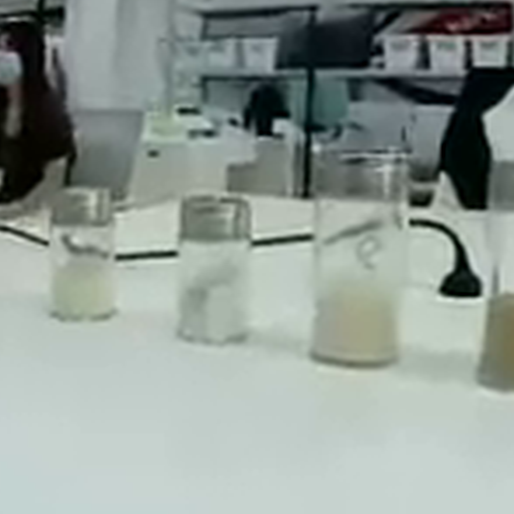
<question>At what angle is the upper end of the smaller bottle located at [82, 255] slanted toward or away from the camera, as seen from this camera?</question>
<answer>10 degrees toward</answer>
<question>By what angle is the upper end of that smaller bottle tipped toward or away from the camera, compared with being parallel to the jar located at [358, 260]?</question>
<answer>0 degrees</answer>
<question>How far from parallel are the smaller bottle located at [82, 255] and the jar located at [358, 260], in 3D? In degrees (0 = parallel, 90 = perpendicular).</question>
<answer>3 degrees</answer>
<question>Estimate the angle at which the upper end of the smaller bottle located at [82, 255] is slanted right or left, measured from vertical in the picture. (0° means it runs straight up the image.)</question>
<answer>1 degree right</answer>
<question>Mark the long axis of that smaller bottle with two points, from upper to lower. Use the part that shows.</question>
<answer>[84, 189] and [81, 320]</answer>
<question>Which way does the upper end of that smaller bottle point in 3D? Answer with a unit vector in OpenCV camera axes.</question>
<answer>[0.05, -0.99, -0.16]</answer>
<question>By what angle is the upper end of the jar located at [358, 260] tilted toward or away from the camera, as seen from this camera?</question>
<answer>10 degrees toward</answer>
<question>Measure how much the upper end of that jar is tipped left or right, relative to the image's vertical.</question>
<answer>1 degree right</answer>
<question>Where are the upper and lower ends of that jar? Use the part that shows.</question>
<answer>[360, 154] and [355, 365]</answer>
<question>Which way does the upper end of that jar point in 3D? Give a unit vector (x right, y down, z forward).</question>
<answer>[0.00, -0.98, -0.17]</answer>
